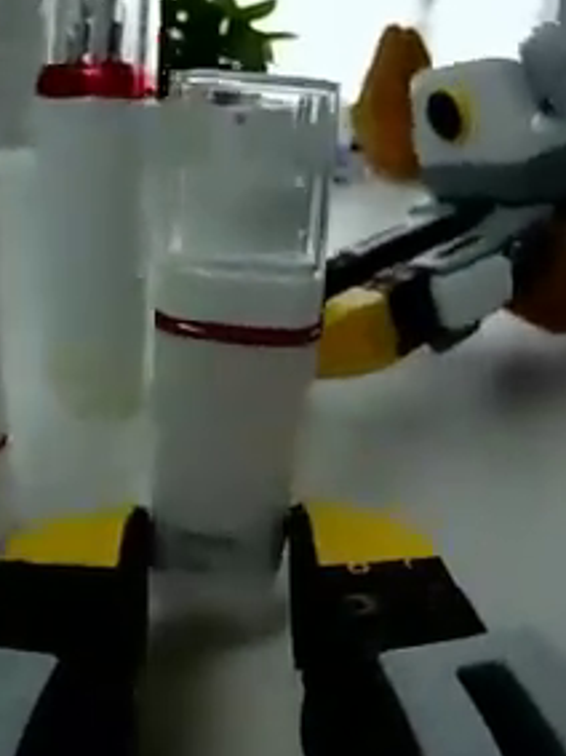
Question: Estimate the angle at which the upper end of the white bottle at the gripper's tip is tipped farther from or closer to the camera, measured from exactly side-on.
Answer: Closer by 26°.

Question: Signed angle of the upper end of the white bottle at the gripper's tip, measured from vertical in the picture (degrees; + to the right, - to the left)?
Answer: 4

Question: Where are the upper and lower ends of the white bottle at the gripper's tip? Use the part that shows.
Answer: (252, 73) and (216, 610)

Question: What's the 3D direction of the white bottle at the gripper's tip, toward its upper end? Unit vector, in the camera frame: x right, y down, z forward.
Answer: x=0.09, y=-0.91, z=-0.40

